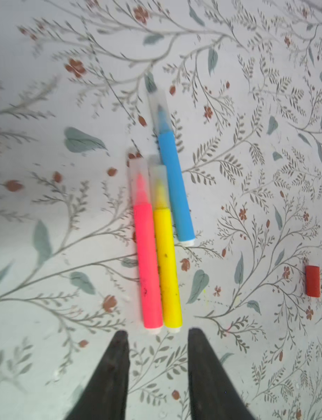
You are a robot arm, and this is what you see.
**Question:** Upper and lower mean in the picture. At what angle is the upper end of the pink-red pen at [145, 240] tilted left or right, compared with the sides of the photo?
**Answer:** 6 degrees left

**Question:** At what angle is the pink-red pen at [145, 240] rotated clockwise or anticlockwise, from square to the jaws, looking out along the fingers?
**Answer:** 7 degrees anticlockwise

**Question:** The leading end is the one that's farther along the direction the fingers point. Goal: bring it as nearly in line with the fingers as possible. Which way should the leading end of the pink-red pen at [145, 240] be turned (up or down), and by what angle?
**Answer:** turn it 58 degrees down

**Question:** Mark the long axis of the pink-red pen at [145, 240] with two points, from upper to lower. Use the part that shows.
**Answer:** [137, 158] and [154, 330]

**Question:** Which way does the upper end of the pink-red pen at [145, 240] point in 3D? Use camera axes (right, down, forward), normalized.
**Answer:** [-0.11, -0.99, 0.08]

